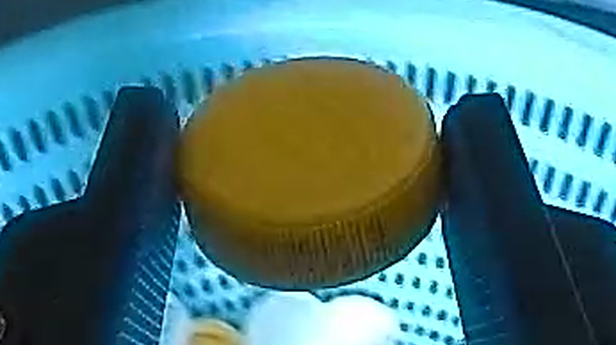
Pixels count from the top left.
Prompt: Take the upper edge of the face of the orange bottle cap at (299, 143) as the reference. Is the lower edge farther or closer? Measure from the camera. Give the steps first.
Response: Normal (right, down, forward): (-0.06, -0.63, -0.77)
Result: Closer

